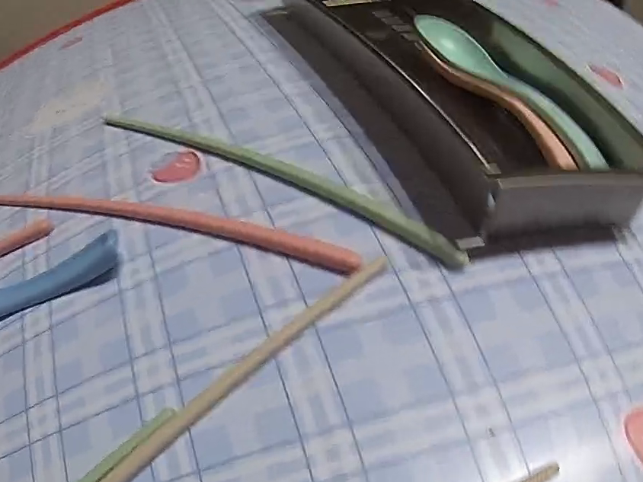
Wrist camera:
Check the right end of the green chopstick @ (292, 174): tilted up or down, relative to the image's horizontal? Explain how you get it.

Ends: right (466, 264); left (104, 119)
Result: down

